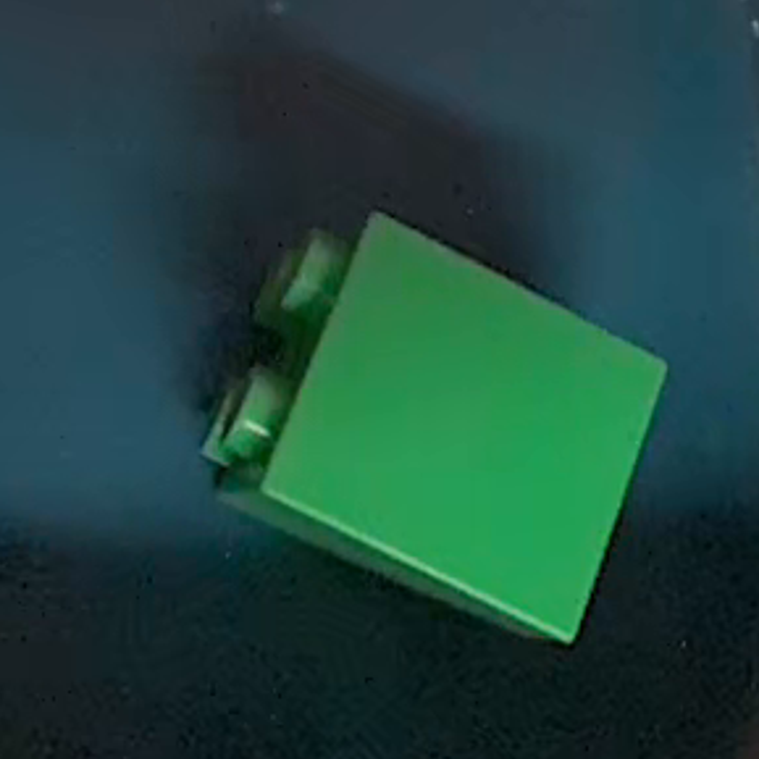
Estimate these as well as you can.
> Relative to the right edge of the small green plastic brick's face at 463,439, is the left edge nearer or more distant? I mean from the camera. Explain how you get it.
Normal (right, down, forward): x=0.24, y=-0.07, z=-0.97
Result: Nearer
